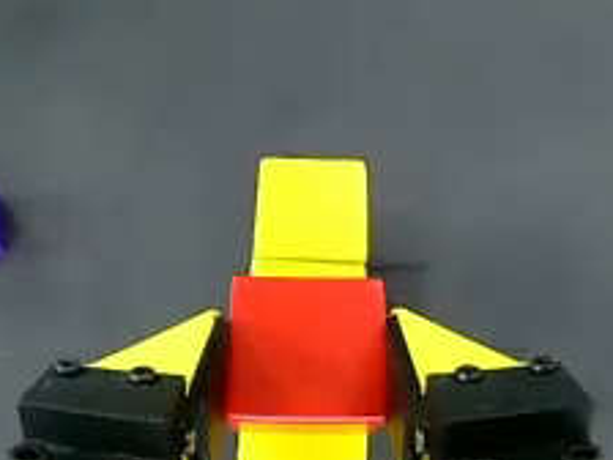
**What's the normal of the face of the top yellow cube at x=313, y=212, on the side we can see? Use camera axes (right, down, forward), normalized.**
[-0.03, -0.36, -0.93]

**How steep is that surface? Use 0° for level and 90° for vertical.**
3°.

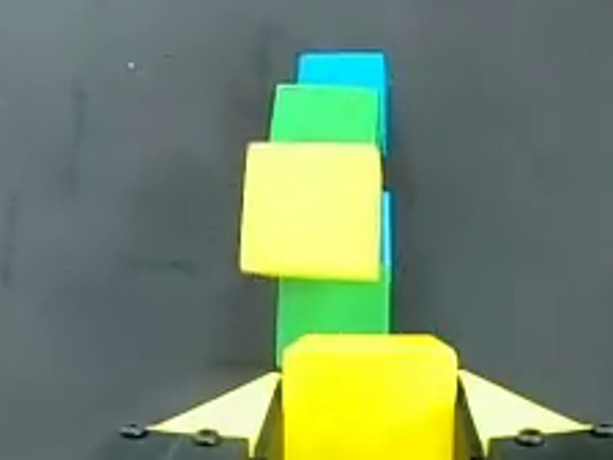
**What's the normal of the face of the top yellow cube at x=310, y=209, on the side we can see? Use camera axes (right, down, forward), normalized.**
[-0.13, -0.07, -0.99]

